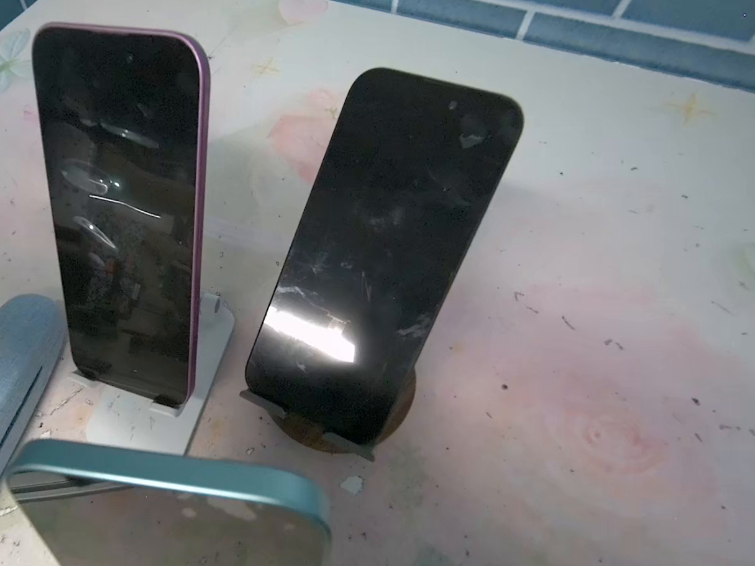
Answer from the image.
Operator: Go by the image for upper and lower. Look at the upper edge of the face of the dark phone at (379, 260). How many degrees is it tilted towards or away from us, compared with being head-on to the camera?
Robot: away by 8°
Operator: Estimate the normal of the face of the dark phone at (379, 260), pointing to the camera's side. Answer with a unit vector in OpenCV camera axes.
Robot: [-0.01, -0.10, -1.00]
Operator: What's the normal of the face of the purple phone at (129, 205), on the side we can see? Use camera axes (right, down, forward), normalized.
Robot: [-0.05, 0.34, -0.94]
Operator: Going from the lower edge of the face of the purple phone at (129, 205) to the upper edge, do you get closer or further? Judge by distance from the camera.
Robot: closer
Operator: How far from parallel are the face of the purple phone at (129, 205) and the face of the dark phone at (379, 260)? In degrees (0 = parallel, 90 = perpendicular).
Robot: 26°
